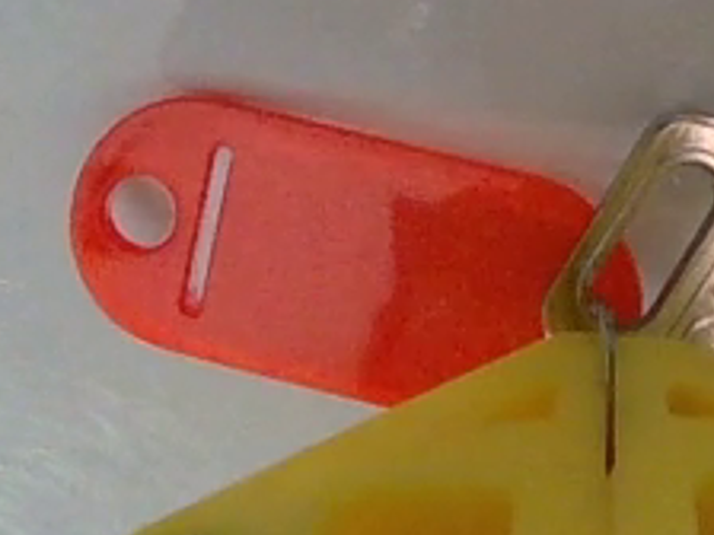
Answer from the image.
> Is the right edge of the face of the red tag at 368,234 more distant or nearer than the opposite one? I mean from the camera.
Nearer
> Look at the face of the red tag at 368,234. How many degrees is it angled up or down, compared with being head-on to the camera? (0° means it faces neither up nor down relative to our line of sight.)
Down by 23 degrees
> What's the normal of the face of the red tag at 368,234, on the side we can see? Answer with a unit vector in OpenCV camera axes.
x=-0.22, y=0.41, z=-0.89
